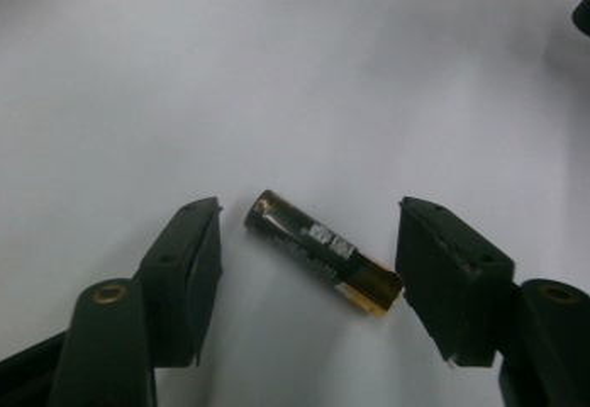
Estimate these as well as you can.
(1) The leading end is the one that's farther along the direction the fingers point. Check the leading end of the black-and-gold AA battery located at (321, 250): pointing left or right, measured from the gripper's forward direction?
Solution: left
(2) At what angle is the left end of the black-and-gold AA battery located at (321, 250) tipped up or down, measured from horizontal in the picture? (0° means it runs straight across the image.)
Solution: up by 35 degrees
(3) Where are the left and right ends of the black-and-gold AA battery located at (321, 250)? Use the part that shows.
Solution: (254, 203) and (393, 301)
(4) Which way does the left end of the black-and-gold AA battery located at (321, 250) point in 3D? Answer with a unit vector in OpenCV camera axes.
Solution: (-0.82, -0.56, 0.10)
